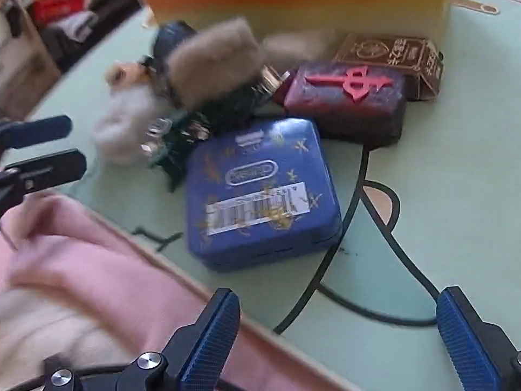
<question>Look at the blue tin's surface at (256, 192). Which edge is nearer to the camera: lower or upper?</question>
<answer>lower</answer>
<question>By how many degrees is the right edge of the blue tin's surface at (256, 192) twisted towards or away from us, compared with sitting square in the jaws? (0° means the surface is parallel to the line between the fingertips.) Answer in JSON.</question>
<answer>{"direction": "towards", "degrees": 6}</answer>
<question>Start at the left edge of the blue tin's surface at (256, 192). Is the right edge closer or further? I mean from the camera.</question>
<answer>closer</answer>
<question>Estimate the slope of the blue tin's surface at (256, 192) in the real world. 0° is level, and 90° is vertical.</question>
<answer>1°</answer>
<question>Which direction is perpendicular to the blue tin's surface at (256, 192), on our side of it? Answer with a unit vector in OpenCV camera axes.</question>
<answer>(-0.29, -0.53, -0.80)</answer>
